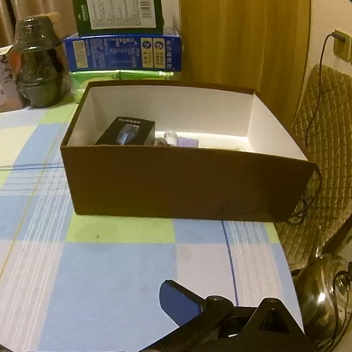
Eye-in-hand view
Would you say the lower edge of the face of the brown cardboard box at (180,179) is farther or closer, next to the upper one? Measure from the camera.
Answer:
Farther
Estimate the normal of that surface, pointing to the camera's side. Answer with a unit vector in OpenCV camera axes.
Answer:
[0.09, 0.62, -0.78]
